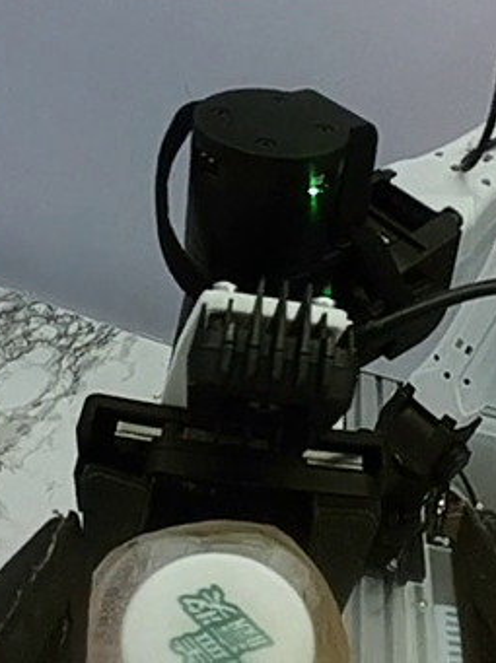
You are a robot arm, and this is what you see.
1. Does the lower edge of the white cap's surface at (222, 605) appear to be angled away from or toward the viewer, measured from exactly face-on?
toward
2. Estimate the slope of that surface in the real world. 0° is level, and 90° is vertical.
13 deg
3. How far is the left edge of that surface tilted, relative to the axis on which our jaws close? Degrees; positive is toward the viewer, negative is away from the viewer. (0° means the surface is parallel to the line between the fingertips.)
9
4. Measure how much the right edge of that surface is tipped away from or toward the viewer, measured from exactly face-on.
5 deg away
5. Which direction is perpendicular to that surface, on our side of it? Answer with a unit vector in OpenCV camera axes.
x=0.11, y=-0.71, z=-0.70
